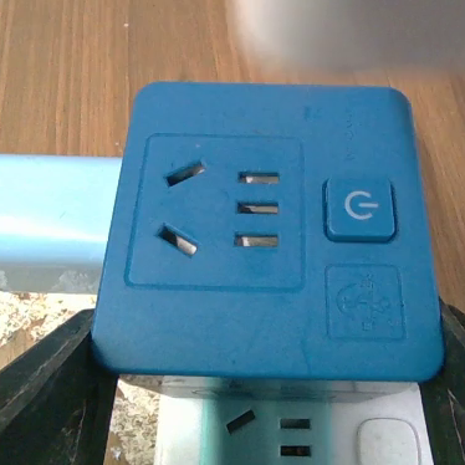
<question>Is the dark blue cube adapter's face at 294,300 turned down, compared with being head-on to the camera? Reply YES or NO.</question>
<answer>NO</answer>
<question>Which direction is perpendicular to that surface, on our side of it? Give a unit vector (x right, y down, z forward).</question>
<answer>[-0.02, -0.32, -0.95]</answer>
